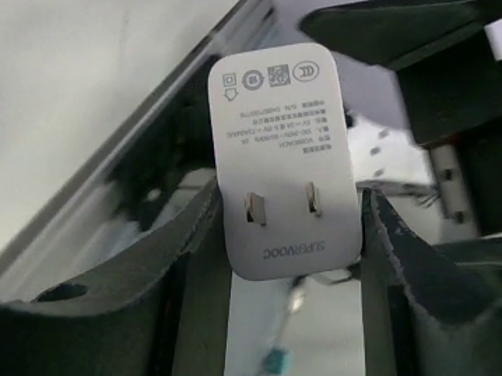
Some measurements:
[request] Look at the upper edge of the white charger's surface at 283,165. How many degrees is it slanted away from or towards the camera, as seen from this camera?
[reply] 7° away.
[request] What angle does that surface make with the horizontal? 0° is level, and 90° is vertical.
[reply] 78°.
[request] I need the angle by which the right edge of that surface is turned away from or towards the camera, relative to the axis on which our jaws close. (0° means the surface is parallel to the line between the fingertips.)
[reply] 1° away.
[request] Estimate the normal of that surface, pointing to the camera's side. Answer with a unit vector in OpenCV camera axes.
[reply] [-0.12, -0.08, -0.99]
